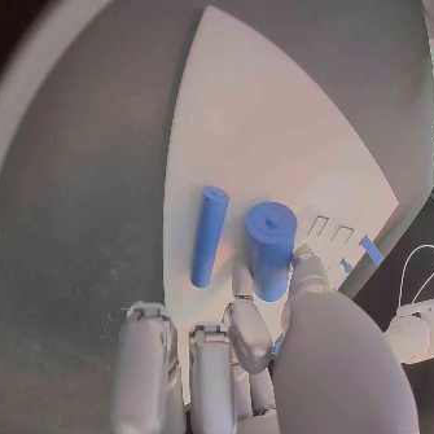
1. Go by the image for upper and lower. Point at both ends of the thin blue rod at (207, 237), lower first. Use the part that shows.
(200, 287) and (217, 187)
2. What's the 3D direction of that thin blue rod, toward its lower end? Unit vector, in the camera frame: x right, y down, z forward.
(-0.21, 0.87, 0.44)
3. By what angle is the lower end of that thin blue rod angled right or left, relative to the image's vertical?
9° left
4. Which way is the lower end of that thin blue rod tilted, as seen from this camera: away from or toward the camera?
away
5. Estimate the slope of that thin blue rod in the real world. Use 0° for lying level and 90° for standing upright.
1°
